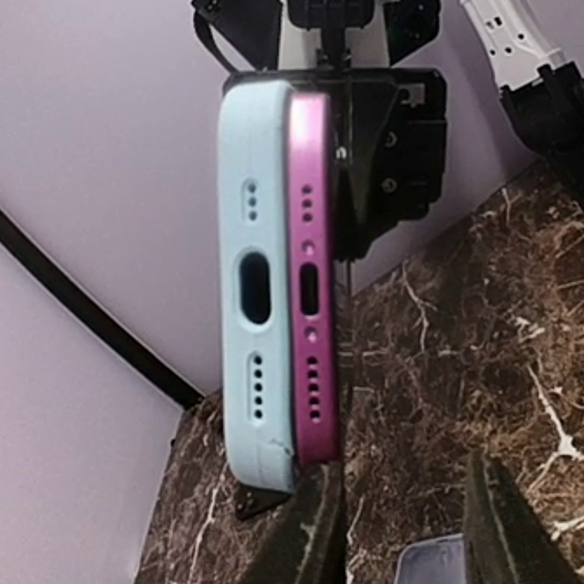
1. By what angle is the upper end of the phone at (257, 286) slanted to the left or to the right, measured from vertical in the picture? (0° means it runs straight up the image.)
2 degrees to the left
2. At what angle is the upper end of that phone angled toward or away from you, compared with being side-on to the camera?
1 degree away from me
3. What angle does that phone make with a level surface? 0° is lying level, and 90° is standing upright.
41 degrees
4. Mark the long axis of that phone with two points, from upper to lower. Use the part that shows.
(256, 80) and (268, 491)
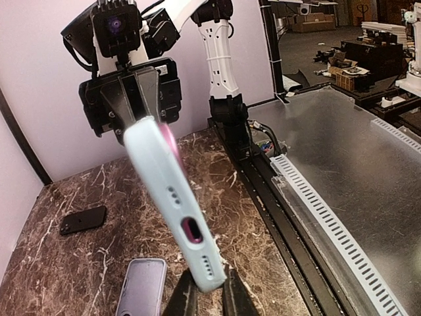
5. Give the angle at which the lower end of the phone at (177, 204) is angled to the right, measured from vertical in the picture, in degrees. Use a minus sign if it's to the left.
24
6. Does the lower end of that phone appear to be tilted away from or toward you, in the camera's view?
away from me
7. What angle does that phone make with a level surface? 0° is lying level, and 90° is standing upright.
69 degrees
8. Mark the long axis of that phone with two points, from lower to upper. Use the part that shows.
(217, 288) and (141, 118)
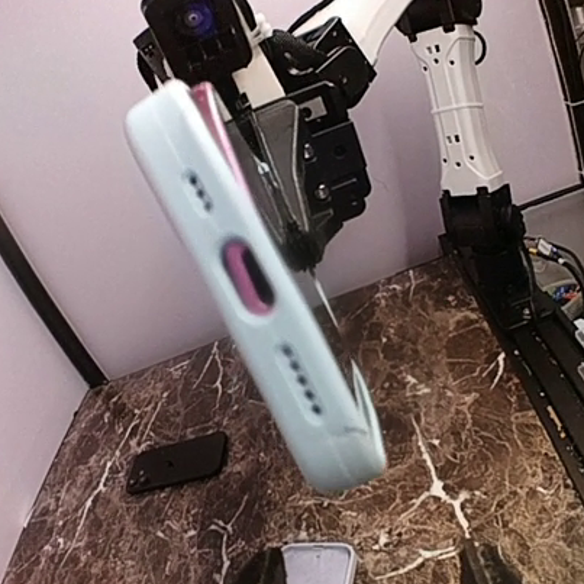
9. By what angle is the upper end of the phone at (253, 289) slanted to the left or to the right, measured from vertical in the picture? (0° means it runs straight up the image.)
27 degrees to the left
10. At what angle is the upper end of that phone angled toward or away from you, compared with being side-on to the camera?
3 degrees away from me
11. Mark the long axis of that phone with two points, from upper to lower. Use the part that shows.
(158, 86) and (358, 486)
